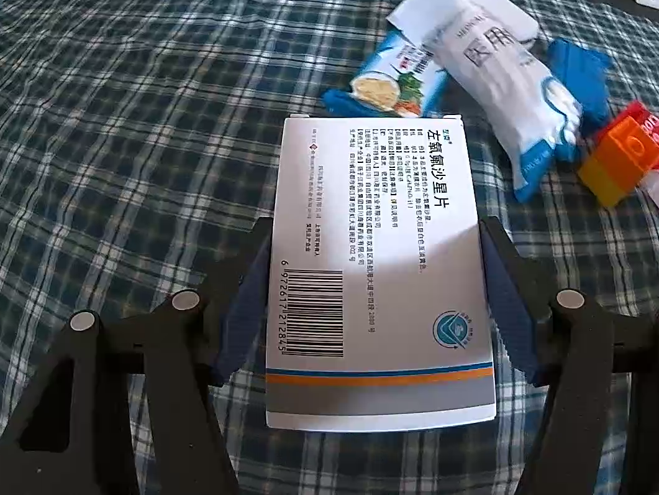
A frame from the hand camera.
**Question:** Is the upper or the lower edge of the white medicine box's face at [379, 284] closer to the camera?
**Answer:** Lower

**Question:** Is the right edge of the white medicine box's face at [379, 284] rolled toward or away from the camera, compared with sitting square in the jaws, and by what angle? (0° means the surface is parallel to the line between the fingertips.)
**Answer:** Away by 3°

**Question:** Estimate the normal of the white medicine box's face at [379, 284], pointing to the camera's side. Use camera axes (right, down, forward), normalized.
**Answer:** x=-0.05, y=-0.26, z=-0.96

